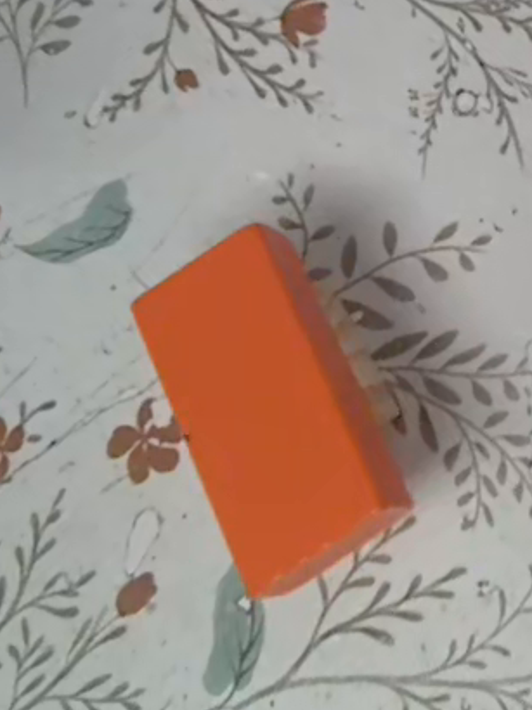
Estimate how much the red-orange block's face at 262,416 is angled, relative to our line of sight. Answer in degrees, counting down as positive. -7
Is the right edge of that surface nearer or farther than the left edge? nearer
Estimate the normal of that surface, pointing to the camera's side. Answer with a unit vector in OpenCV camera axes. (-0.47, -0.15, -0.87)
